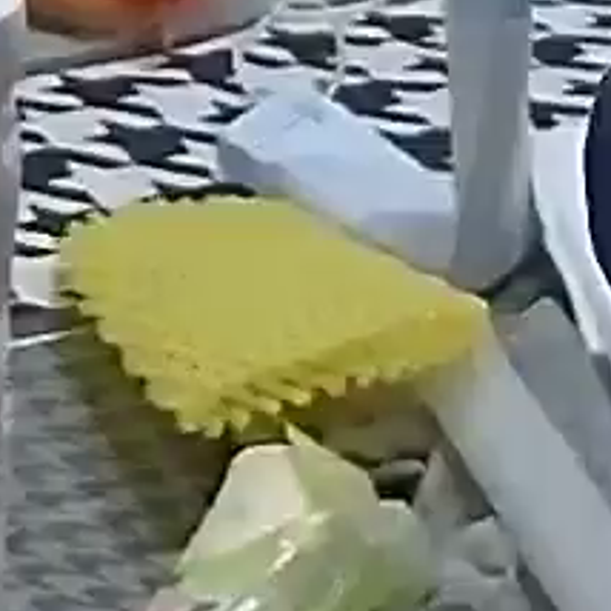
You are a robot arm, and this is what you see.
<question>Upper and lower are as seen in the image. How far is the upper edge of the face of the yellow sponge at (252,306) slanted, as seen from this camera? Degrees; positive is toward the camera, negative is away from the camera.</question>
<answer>-67</answer>
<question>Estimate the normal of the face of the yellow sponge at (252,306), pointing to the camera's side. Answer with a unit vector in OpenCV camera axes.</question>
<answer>[-0.06, -0.92, -0.39]</answer>
